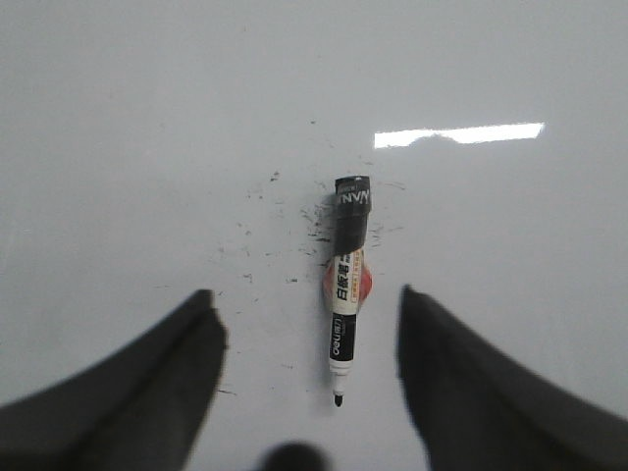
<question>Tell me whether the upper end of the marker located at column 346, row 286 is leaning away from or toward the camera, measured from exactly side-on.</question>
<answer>Toward the camera</answer>
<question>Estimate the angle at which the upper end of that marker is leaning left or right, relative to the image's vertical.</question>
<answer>4 deg right</answer>
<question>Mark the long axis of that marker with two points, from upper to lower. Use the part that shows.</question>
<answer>column 354, row 175 and column 338, row 406</answer>
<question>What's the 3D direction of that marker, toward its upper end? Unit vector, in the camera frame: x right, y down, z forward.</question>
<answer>[0.06, -0.98, -0.18]</answer>
